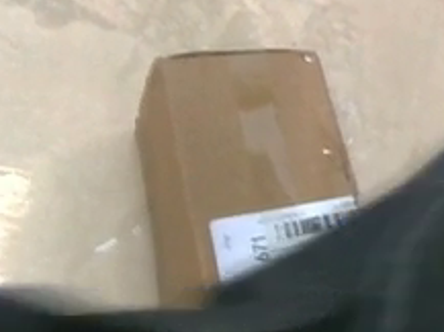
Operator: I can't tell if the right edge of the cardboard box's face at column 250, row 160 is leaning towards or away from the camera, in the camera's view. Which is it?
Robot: away
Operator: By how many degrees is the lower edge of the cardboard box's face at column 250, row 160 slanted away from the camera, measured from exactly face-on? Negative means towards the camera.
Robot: -25
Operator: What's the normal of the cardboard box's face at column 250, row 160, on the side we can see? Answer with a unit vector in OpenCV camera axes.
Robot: x=0.21, y=-0.41, z=-0.89
